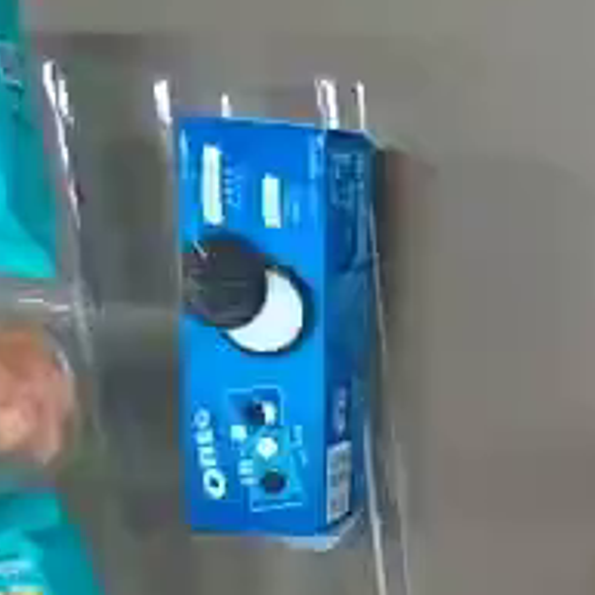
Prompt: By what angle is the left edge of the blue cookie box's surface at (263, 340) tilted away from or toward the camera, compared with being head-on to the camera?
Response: Away by 27 degrees

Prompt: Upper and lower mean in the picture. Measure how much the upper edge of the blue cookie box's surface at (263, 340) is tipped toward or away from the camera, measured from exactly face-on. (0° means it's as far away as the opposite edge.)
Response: Toward by 6 degrees

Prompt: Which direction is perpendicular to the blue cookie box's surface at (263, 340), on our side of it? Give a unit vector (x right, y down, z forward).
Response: x=-0.42, y=0.07, z=-0.90

